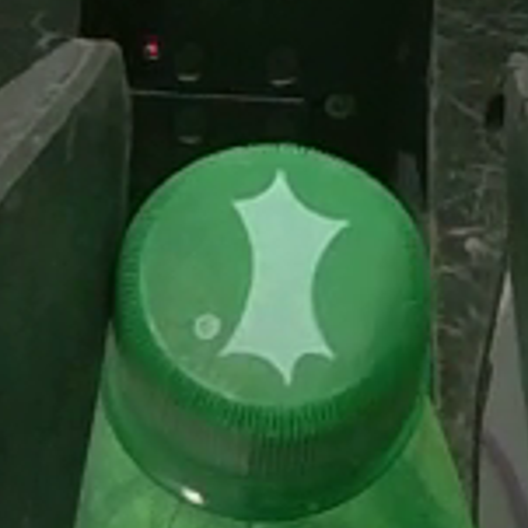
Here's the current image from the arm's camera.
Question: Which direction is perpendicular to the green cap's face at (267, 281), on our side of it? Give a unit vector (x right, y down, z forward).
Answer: [0.02, -0.39, -0.92]

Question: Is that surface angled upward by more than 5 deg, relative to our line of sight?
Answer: Yes

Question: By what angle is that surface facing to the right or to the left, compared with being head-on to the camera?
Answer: 1 deg to the right

